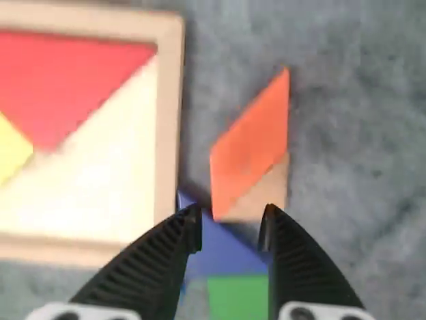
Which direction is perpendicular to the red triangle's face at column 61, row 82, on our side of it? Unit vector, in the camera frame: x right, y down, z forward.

x=-0.04, y=0.37, z=-0.93

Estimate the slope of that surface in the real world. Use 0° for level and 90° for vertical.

2°

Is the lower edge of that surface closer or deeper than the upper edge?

deeper

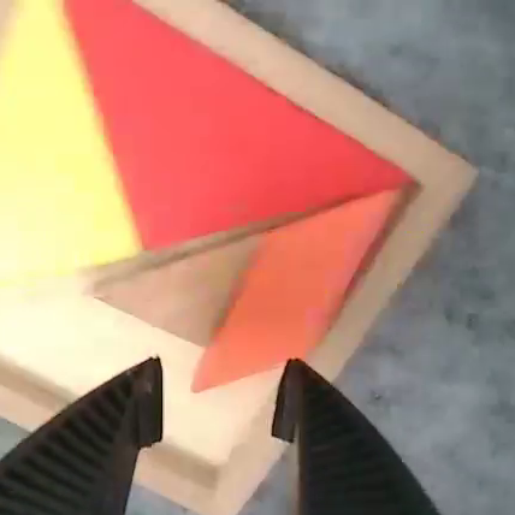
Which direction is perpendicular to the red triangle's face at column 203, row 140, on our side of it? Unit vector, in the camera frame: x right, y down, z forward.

x=0.11, y=0.21, z=-0.97

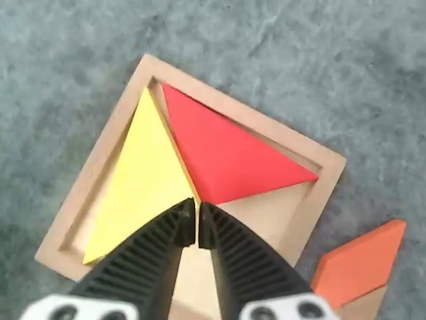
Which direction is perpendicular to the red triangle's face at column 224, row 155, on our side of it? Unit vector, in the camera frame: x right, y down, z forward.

x=0.02, y=-0.03, z=-1.00

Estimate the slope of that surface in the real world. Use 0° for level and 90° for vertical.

1°

